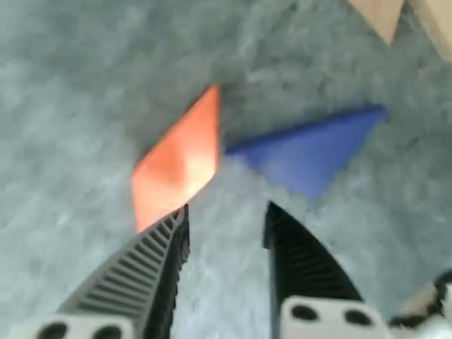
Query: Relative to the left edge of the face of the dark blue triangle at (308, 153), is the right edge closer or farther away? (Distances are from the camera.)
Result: farther away
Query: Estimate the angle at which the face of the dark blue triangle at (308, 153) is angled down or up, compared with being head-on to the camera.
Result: down by 34 deg
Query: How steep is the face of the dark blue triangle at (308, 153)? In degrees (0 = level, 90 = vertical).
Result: 8 deg
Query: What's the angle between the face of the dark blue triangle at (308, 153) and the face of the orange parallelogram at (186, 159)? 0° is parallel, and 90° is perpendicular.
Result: 10 deg
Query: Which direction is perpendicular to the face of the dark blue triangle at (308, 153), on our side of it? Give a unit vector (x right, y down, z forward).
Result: x=0.09, y=0.58, z=-0.81
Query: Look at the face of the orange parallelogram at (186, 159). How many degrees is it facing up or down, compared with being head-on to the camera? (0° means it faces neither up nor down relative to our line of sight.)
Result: down by 24 deg
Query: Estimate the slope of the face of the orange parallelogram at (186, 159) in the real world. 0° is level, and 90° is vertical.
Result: 3 deg
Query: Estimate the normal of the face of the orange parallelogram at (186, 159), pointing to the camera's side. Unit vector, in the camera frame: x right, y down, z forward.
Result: x=0.11, y=0.43, z=-0.90
